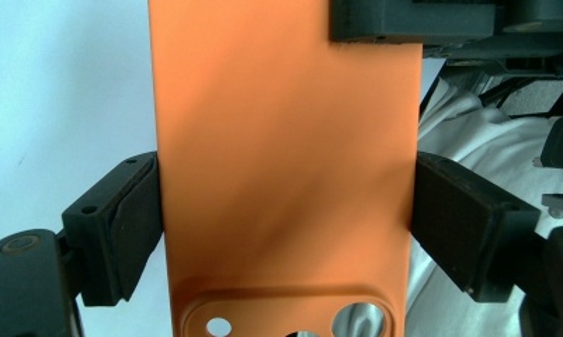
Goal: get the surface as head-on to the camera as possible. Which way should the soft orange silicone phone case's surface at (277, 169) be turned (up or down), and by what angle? Turn it up by 12°.
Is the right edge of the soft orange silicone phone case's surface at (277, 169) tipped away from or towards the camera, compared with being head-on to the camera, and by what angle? Away from the camera by 4°.
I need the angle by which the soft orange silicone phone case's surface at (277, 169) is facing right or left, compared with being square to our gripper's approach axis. Right by 2°.
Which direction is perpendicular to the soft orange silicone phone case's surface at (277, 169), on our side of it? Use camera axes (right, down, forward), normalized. (0.08, 0.20, -0.98)
